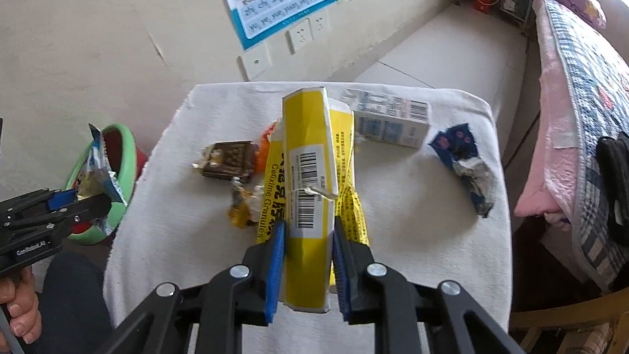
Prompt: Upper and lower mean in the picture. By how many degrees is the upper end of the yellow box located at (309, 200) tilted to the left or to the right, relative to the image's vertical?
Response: 0°

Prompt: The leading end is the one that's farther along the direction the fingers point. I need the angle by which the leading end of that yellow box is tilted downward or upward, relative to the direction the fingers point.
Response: 59° up

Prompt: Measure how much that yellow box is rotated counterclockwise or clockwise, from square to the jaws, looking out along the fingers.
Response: 0°

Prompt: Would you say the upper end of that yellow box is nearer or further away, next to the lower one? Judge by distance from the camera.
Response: further away

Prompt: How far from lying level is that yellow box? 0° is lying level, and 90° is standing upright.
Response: 16°

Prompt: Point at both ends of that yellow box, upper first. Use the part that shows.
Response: (309, 87) and (308, 313)

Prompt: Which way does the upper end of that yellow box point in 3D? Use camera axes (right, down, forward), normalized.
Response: [0.00, -0.97, 0.23]

